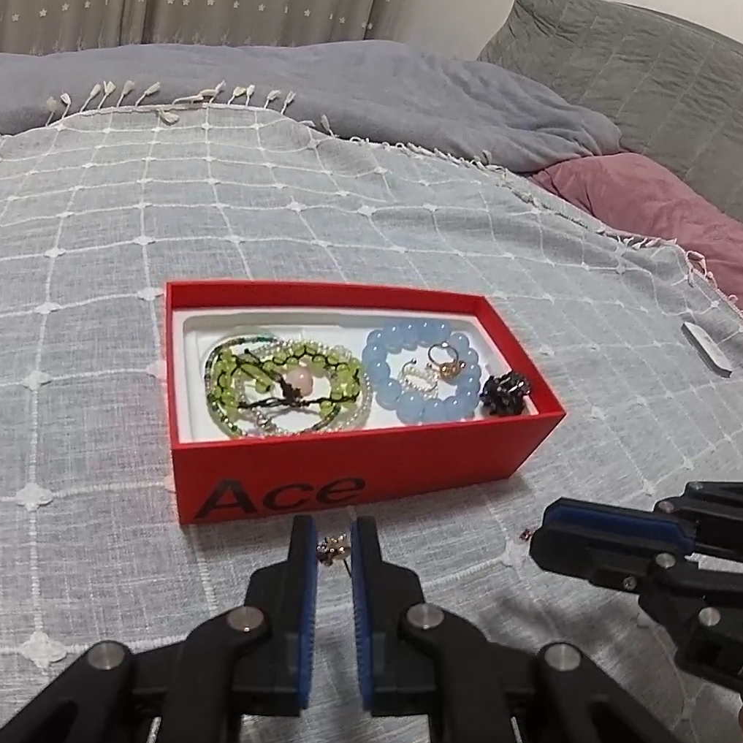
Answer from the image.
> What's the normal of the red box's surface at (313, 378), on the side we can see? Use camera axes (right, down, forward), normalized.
[0.31, -0.65, -0.69]
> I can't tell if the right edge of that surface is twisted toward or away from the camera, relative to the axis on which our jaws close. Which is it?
away
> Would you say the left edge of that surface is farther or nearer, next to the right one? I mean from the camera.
nearer
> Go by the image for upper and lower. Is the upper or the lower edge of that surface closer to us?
lower
